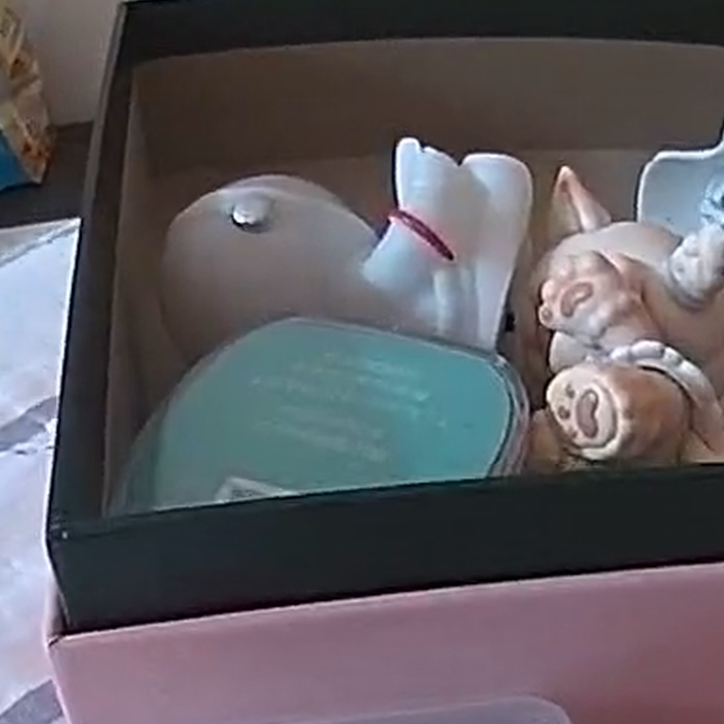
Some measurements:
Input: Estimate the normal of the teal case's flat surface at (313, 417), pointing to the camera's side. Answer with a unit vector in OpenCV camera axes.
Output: [-0.05, -0.80, -0.60]
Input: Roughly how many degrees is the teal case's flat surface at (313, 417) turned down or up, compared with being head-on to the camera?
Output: Up by 51 degrees.
